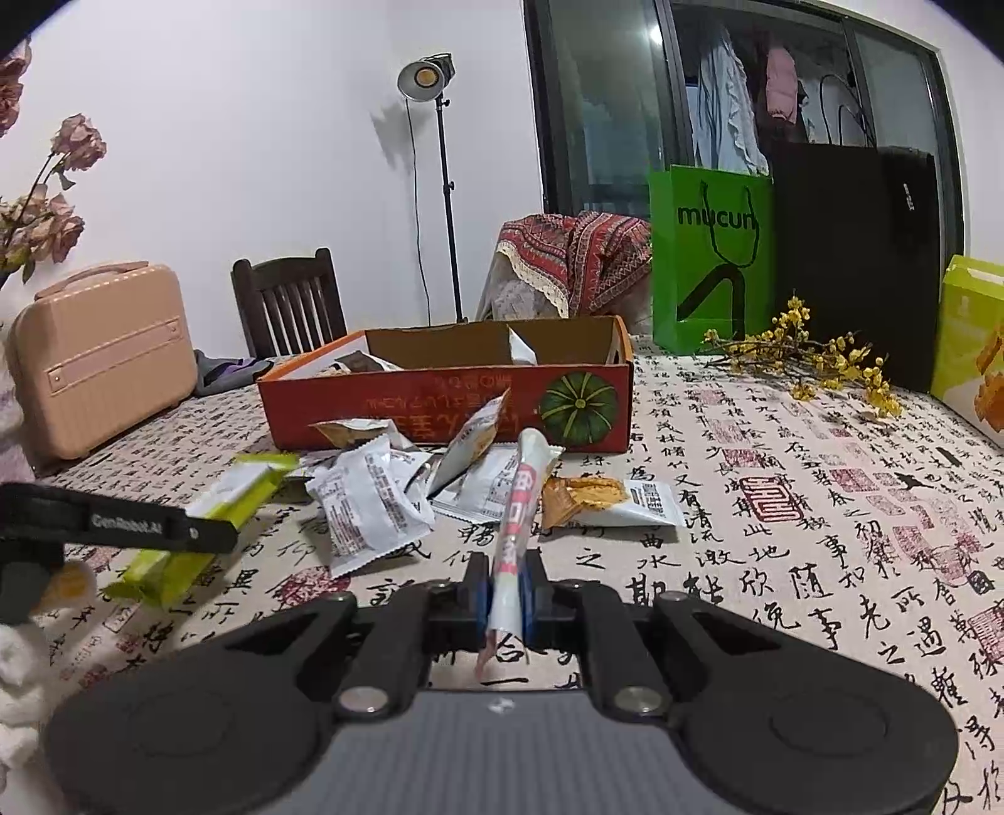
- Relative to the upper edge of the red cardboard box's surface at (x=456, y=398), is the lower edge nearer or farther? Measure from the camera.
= Farther
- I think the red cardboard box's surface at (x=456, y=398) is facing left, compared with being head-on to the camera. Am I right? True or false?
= True
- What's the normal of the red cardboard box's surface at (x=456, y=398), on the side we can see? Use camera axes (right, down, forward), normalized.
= x=-0.18, y=0.39, z=-0.90
